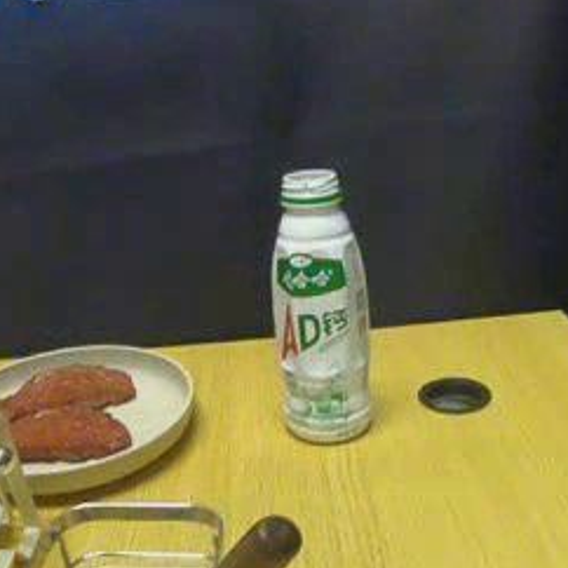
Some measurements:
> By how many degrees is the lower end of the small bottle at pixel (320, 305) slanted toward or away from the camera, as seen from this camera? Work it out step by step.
Ends: lower (333, 442); upper (304, 169)
Axis, upper to lower (right, down, forward): [0.10, 0.97, 0.22]
Result: 16 deg away.
